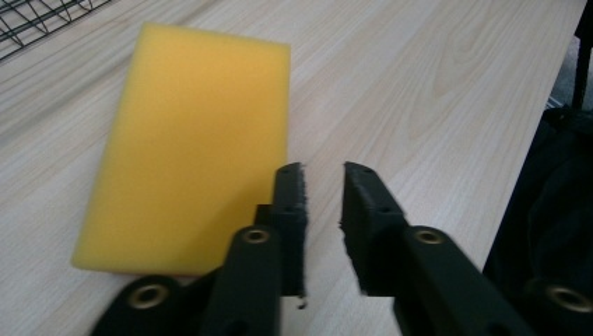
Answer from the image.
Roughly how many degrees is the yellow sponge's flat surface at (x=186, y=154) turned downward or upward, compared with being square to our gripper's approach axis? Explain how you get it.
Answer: Normal (right, down, forward): [0.19, -0.34, -0.92]
Fingers: [0.00, -0.30, 0.95]
Result: 38° upward
